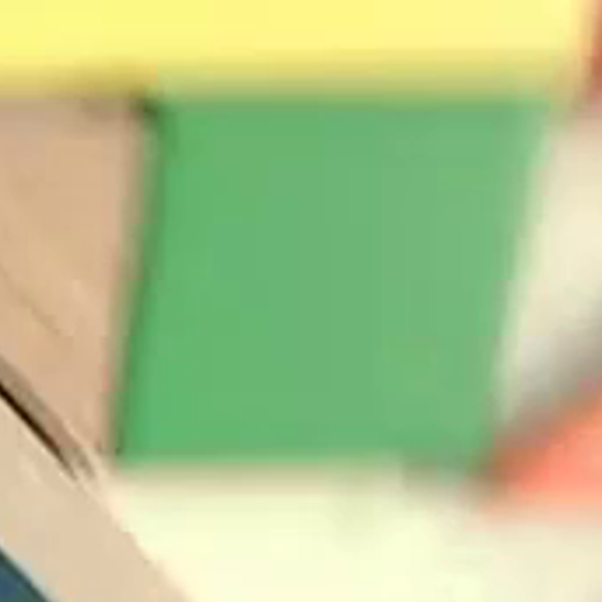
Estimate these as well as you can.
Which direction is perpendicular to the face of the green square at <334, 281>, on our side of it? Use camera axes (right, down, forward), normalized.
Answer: (0.29, 0.09, -0.95)
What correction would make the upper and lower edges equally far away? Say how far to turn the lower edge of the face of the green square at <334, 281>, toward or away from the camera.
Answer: Turn it 5° toward the camera
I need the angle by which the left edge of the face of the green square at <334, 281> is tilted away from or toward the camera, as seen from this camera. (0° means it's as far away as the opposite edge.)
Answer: 18° toward
